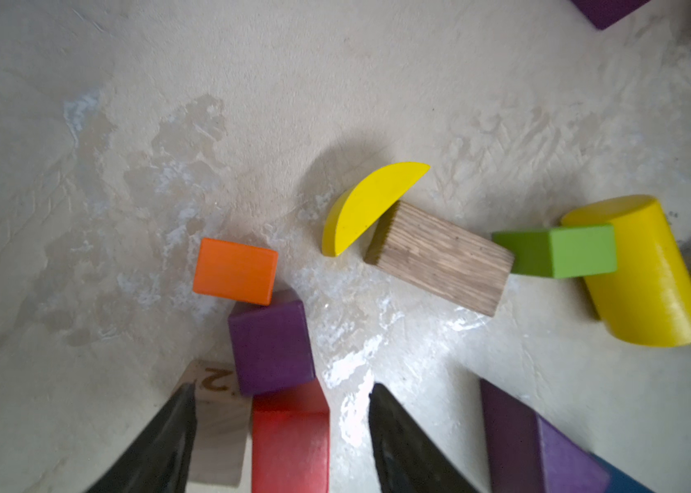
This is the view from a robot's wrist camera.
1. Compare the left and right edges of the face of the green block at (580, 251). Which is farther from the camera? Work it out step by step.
Normal (right, down, forward): (0.20, 0.04, -0.98)
Result: The right edge.
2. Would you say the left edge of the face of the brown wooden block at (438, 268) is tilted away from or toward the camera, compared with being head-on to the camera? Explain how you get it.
Normal (right, down, forward): (0.24, 0.11, -0.96)
Result: Toward the camera.
